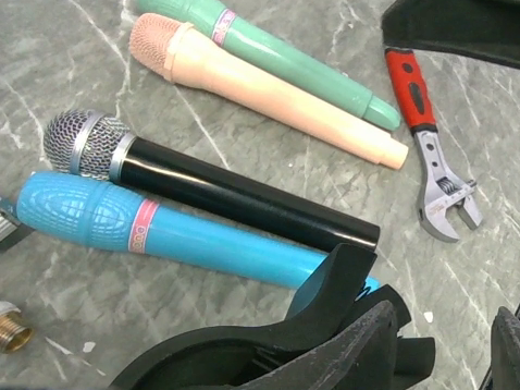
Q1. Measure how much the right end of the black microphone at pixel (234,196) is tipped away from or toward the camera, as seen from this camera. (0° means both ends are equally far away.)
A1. 3 degrees toward.

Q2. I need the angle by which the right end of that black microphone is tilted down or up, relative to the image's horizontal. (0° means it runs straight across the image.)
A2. 19 degrees down.

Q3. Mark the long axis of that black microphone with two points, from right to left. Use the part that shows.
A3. (376,245) and (45,130)

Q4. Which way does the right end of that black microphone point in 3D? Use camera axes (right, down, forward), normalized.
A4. x=0.94, y=0.34, z=0.00

